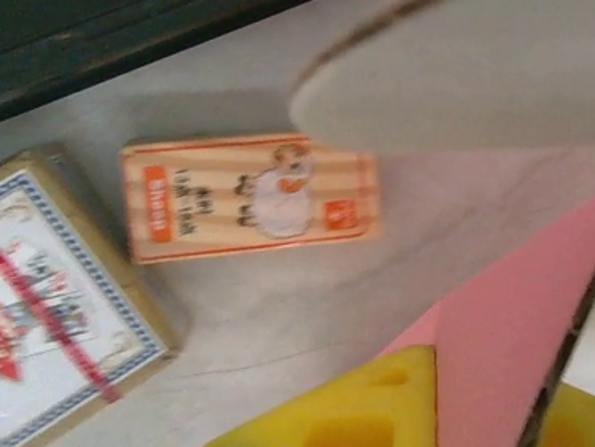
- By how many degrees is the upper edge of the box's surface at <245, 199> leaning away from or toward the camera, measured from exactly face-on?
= 11° toward
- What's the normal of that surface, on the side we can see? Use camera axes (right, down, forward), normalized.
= [0.04, 0.23, -0.97]
